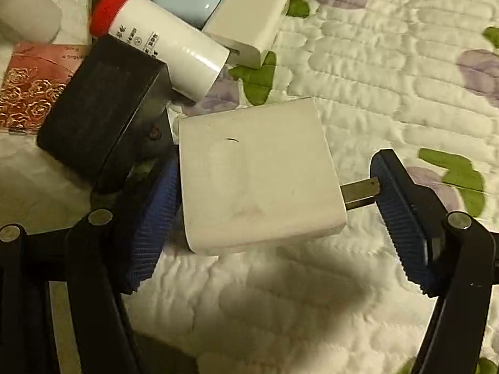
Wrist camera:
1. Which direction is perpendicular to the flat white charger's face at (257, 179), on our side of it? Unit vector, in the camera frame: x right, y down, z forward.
(-0.10, -0.26, -0.96)
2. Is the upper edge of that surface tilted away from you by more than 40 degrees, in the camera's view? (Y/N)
N
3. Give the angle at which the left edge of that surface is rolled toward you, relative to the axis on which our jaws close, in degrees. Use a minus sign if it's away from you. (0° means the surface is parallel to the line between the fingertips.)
-1
